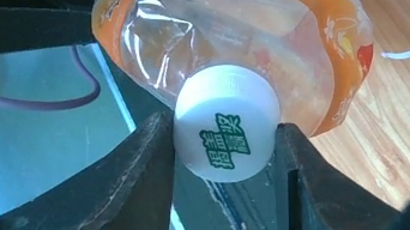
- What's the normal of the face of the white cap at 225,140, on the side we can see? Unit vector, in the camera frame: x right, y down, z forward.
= x=-0.12, y=0.47, z=-0.87
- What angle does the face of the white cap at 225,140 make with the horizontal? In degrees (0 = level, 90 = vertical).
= 47°
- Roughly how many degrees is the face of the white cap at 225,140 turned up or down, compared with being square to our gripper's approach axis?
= 28° up
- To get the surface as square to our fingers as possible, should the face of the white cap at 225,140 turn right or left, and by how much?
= Turn it 2° right
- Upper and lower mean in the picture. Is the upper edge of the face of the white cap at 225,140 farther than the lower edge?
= No
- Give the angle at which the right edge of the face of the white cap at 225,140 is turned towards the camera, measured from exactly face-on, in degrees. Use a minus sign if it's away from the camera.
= 5
